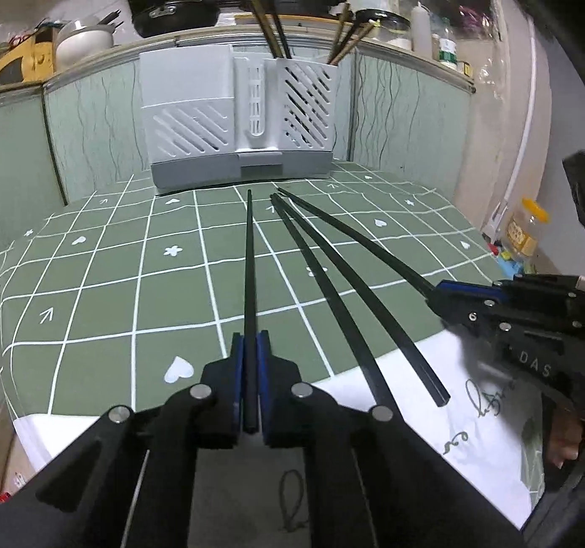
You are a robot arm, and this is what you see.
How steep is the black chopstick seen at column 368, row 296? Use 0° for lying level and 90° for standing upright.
1°

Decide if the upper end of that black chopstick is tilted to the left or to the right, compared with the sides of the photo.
left

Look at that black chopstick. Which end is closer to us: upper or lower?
lower

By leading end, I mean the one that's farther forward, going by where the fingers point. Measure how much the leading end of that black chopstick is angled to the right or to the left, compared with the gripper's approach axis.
19° left

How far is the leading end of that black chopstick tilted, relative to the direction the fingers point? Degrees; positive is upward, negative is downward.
26

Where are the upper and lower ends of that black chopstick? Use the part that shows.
column 276, row 196 and column 446, row 404

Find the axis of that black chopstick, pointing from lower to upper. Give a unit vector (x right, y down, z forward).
[-0.42, -0.62, 0.67]

